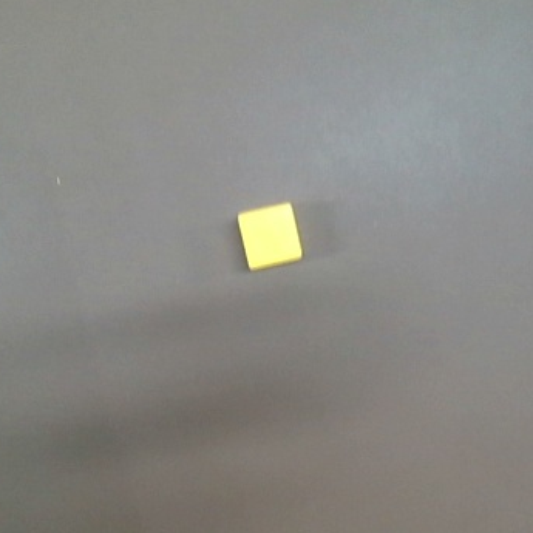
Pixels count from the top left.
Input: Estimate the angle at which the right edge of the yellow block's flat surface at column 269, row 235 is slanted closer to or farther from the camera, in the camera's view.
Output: 5 degrees closer.
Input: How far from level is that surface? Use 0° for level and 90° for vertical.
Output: 3 degrees.
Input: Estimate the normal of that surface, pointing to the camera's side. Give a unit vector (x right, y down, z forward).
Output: (-0.10, 0.05, -0.99)
